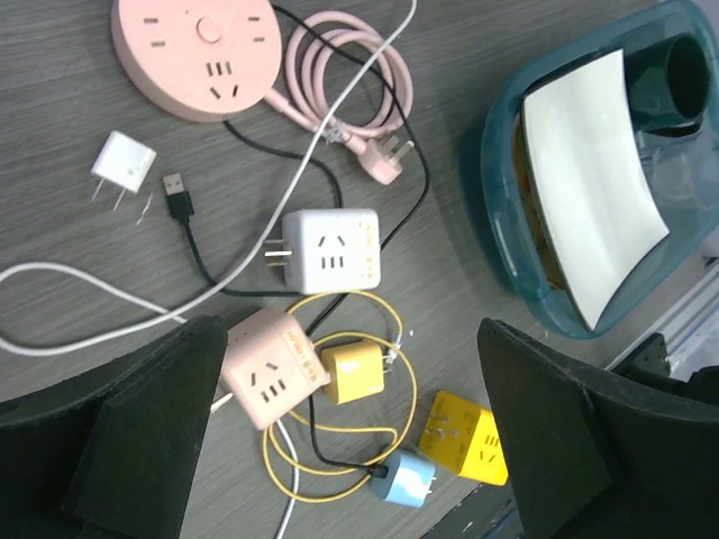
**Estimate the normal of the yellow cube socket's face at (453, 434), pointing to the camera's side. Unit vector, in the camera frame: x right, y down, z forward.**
(-0.79, -0.38, -0.48)

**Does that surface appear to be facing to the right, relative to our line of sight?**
no

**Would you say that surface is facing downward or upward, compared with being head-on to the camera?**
up

